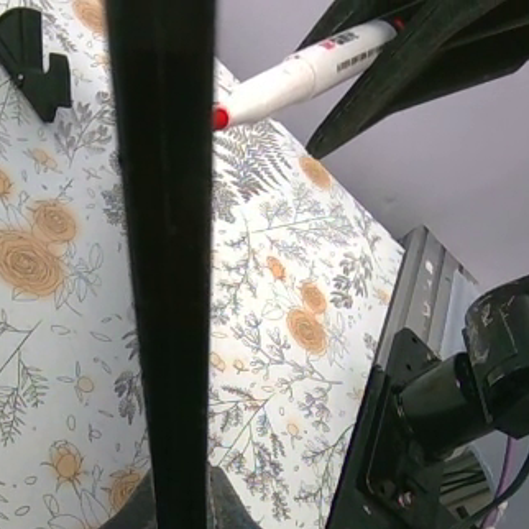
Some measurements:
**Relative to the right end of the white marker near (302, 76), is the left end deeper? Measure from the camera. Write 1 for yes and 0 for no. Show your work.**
Ends: left (212, 124); right (401, 24)
Axis, right to left (right, down, forward): [-0.54, 0.43, -0.73]
Result: 0

